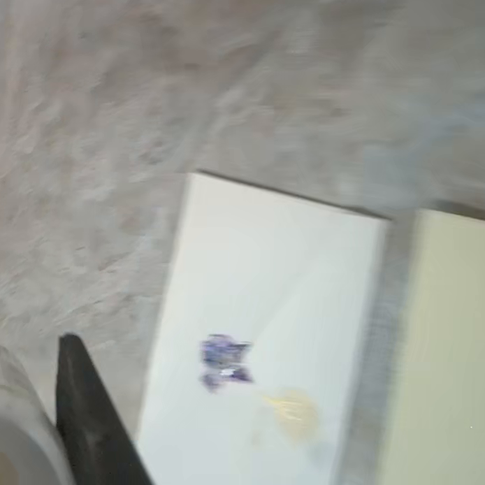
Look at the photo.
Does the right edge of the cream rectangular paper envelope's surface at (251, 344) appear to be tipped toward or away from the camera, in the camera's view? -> Toward the camera
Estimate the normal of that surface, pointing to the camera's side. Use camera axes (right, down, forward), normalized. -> (-0.50, -0.05, -0.87)
